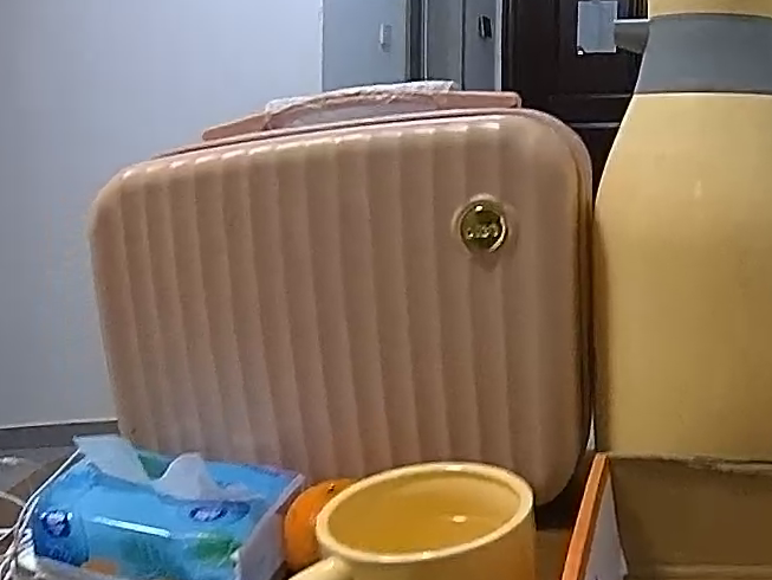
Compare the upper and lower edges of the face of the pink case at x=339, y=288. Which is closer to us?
Upper

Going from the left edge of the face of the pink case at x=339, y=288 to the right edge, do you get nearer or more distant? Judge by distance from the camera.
Nearer

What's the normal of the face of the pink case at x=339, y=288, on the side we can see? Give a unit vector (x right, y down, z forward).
x=-0.29, y=0.18, z=-0.94

